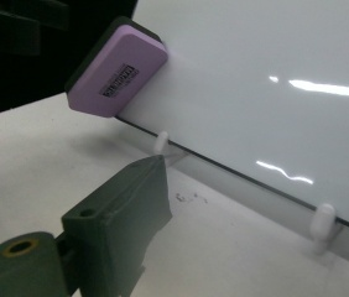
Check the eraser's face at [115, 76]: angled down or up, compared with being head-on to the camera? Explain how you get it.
Normal (right, down, forward): x=0.24, y=0.78, z=-0.58
Result: down
